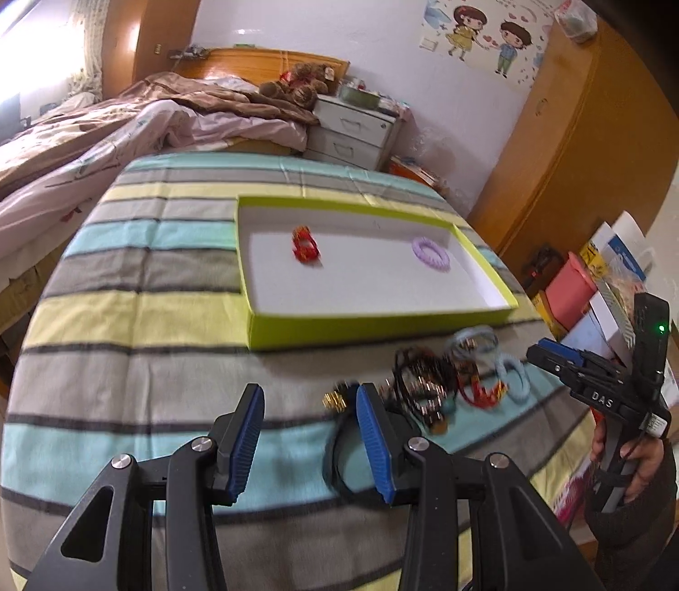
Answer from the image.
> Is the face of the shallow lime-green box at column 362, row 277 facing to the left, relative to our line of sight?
no
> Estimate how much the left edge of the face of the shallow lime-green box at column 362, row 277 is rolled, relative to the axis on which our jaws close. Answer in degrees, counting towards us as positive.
13
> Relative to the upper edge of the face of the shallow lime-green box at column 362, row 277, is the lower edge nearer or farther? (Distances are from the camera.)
nearer
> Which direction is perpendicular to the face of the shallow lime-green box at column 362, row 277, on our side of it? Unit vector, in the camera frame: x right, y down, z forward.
x=0.31, y=-0.67, z=-0.67
